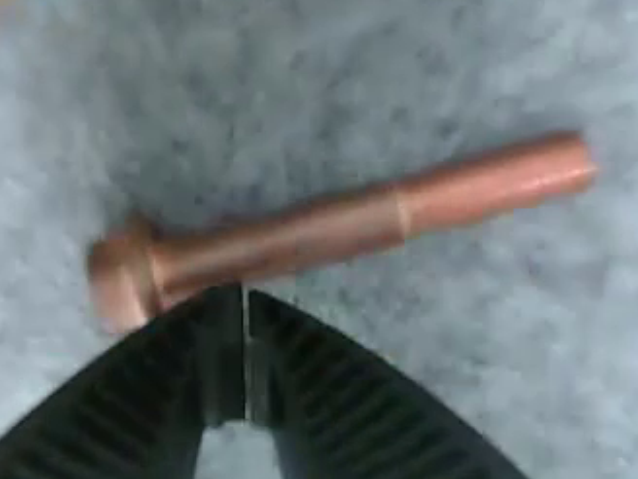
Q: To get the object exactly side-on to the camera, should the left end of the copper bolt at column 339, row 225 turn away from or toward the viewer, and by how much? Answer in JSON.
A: {"turn": "toward", "degrees": 2}
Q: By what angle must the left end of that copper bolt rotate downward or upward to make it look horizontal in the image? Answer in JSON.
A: {"turn": "up", "degrees": 14}
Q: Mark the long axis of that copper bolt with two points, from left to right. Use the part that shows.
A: column 89, row 290 and column 595, row 160
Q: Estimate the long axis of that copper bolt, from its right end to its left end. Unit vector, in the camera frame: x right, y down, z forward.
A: x=-0.97, y=0.25, z=0.06
